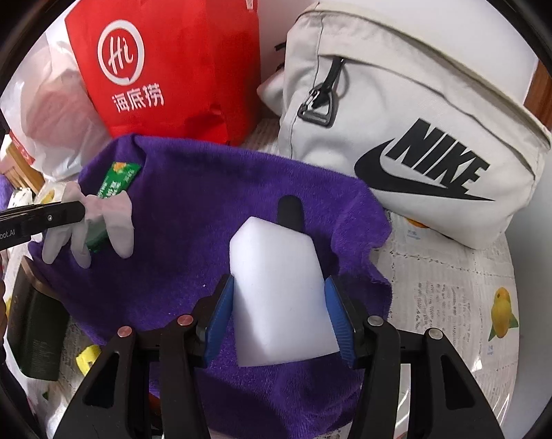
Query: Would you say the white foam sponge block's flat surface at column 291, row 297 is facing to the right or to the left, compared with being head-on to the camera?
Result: right
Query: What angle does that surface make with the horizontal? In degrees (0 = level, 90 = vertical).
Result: 30°
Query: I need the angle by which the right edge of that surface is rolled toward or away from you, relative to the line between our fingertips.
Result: 30° away
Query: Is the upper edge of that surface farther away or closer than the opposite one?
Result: farther away
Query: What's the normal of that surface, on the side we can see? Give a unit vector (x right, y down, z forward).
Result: [0.49, -0.53, -0.69]
